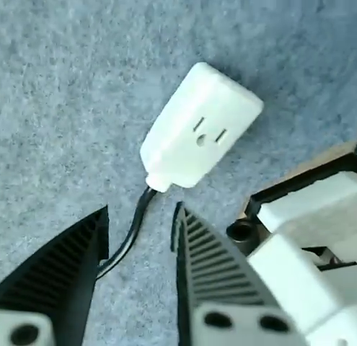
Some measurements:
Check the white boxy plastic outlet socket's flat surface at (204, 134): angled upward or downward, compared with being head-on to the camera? downward
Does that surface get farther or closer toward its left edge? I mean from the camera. closer
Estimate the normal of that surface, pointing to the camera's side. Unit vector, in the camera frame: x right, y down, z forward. x=0.23, y=0.58, z=-0.78
